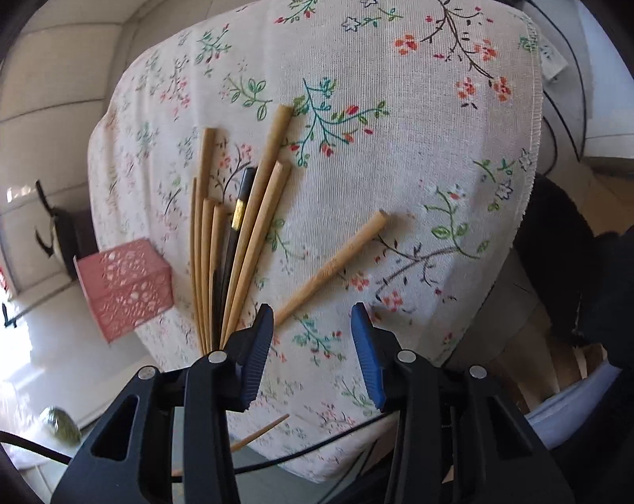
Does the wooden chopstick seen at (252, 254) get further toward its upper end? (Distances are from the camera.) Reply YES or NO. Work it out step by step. Ends: upper (284, 162); lower (226, 347)
Axis, lower to upper (right, down, forward): x=0.39, y=-0.75, z=-0.53
Result: NO
